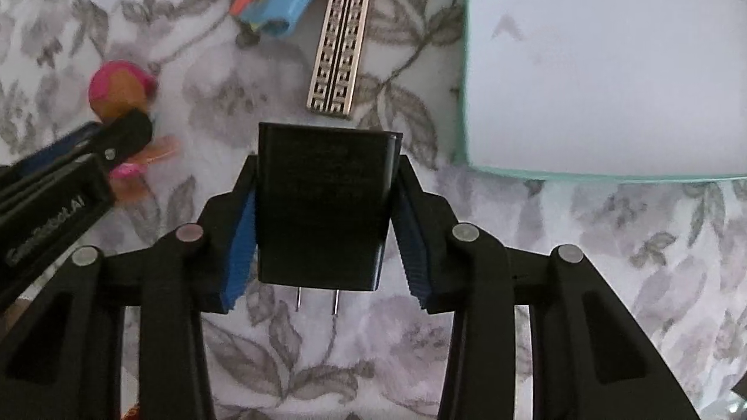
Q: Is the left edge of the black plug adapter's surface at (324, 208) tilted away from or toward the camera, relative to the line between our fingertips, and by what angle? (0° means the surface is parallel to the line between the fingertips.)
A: away by 5°
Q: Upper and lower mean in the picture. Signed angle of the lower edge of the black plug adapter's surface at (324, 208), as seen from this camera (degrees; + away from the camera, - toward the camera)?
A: 20
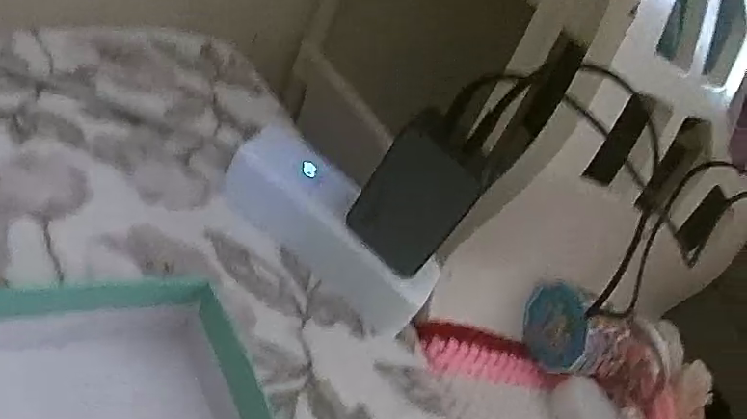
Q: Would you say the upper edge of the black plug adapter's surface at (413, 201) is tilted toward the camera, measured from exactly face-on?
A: yes
